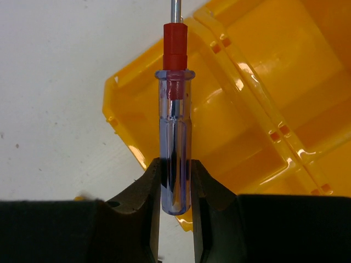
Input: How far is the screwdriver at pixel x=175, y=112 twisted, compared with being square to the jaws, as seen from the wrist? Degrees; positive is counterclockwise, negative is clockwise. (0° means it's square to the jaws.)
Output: -1
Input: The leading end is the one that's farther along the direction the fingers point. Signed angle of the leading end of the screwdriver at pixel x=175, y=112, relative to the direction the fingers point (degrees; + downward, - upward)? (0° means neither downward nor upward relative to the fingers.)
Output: -52
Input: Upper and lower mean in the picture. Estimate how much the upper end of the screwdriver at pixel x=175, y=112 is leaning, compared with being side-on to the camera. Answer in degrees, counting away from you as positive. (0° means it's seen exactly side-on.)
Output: -6
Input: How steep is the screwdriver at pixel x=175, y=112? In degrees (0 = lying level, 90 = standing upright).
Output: 4 deg
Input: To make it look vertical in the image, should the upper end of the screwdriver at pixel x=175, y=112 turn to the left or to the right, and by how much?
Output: 0 deg
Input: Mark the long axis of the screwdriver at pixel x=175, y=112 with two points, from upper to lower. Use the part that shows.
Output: x=175, y=0 and x=175, y=215
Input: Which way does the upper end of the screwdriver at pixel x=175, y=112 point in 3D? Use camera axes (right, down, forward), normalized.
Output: x=0.00, y=-0.98, z=-0.18
